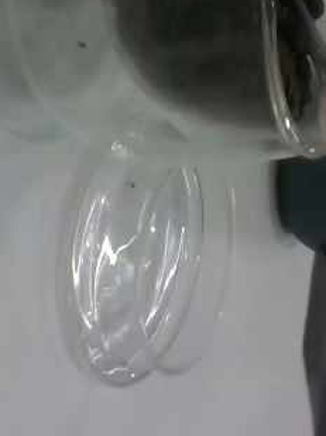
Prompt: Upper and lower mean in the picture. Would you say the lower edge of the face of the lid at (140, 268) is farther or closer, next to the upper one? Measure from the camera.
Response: Farther

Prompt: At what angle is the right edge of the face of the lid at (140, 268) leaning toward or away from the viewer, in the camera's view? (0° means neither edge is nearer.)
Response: Away by 63 degrees

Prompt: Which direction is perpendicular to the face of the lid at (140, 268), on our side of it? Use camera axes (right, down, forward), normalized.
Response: (0.89, 0.15, -0.44)

